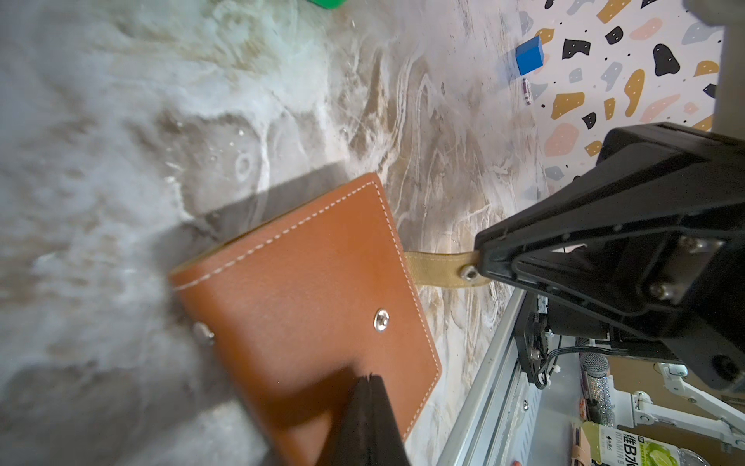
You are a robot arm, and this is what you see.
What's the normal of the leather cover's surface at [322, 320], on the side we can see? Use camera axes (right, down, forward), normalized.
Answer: x=0.71, y=-0.08, z=-0.70
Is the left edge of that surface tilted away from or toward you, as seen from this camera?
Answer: toward
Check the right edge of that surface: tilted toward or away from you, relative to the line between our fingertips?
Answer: away
